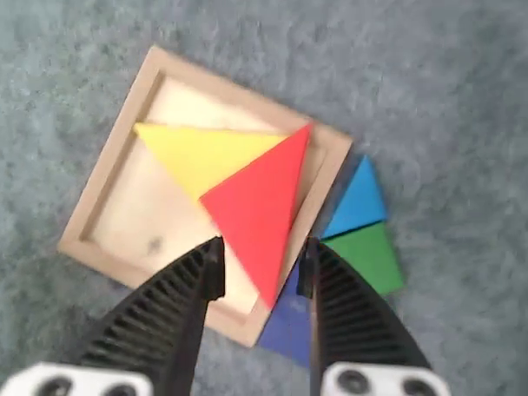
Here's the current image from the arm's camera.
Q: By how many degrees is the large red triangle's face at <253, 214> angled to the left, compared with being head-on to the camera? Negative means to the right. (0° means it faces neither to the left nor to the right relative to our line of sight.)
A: 8
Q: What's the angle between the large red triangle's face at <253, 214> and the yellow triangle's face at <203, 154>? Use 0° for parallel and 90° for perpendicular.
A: 3 degrees
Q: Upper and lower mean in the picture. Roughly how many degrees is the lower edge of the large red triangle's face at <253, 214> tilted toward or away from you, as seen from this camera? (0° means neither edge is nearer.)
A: 0 degrees
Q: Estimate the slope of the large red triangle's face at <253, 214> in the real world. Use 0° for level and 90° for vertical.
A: 4 degrees
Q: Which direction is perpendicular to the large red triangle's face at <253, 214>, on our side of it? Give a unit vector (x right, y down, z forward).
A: (-0.11, -0.04, -0.99)
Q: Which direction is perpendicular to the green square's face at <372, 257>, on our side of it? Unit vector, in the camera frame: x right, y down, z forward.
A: (-0.07, 0.03, -1.00)
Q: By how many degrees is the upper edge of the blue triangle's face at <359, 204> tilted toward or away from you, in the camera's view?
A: 1 degree toward
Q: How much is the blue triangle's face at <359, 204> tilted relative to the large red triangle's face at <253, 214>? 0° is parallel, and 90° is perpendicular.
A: 3 degrees
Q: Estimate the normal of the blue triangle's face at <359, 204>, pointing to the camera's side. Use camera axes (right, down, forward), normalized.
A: (-0.08, 0.00, -1.00)
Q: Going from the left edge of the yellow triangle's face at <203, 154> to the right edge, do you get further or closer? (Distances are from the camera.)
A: closer
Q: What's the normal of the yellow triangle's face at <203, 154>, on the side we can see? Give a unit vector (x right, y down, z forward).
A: (-0.11, 0.02, -0.99)
